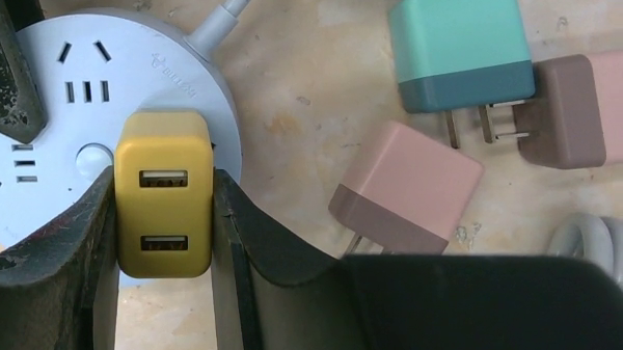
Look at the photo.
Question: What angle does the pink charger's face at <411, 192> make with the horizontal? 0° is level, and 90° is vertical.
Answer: 6 deg

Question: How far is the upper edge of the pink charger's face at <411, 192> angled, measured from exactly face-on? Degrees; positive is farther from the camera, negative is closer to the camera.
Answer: -4

